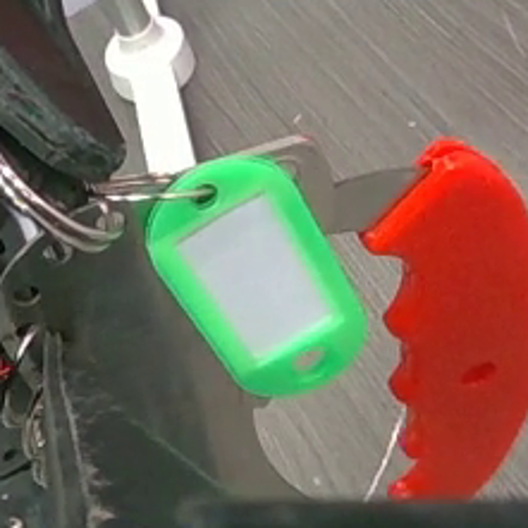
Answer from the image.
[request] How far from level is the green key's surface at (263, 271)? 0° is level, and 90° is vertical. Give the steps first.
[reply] Normal (right, down, forward): (0.22, 0.24, -0.95)
Up: (-0.27, -0.52, -0.81)
Result: 55°.
